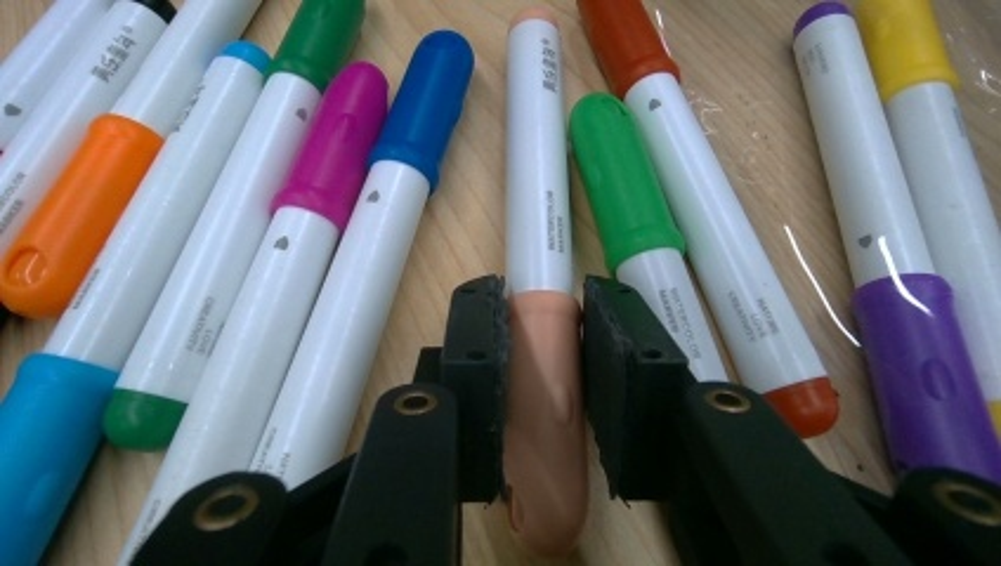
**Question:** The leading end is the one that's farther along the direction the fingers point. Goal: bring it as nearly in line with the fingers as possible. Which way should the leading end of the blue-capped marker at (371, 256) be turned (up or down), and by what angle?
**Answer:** Turn it 48° down

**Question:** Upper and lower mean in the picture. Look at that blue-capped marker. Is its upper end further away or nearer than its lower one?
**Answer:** Further away

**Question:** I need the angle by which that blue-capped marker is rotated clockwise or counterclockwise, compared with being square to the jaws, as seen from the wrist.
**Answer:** 18° clockwise

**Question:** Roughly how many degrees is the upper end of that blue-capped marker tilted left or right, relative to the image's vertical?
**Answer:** 21° right

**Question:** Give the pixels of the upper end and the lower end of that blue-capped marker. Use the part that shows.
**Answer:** (457, 34) and (285, 486)

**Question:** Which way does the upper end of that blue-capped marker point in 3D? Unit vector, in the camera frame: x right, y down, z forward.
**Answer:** (0.23, -0.89, 0.39)

